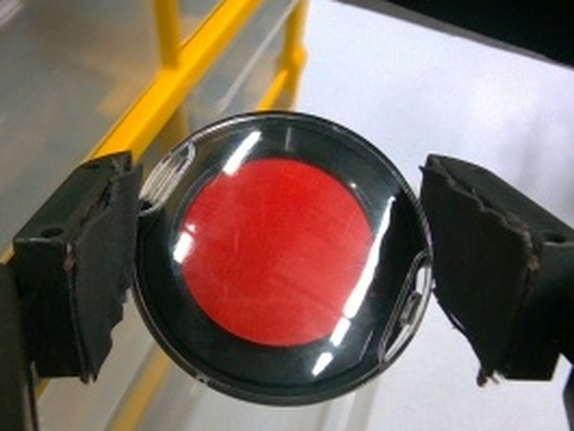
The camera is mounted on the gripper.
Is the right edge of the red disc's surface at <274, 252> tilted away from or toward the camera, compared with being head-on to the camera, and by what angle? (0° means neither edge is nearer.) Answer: 6 degrees away
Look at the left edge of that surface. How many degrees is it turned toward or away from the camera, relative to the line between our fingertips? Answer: 1 degree toward
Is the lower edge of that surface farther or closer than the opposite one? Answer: closer
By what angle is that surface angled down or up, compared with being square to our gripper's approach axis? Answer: 44 degrees up
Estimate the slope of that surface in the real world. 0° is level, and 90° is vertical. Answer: 9 degrees
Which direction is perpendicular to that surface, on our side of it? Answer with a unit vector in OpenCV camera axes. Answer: (0.13, -0.36, -0.92)
